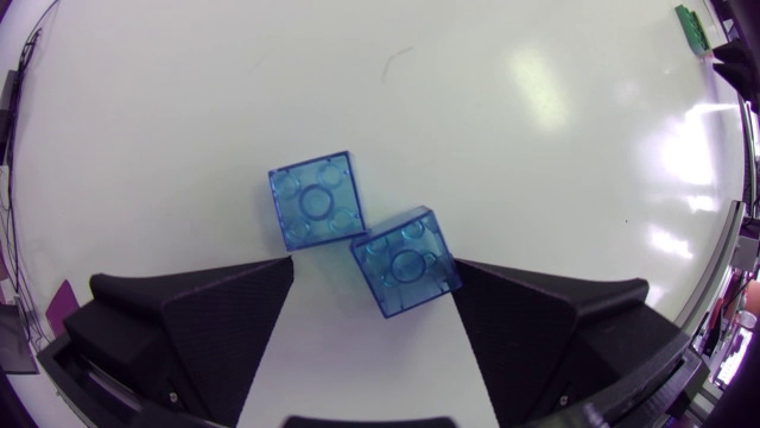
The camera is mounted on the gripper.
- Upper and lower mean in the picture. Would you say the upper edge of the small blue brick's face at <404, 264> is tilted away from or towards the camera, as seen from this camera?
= Towards
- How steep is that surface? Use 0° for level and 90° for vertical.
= 3 degrees
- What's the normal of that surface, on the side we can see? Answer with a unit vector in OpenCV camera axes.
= x=-0.03, y=0.11, z=-0.99
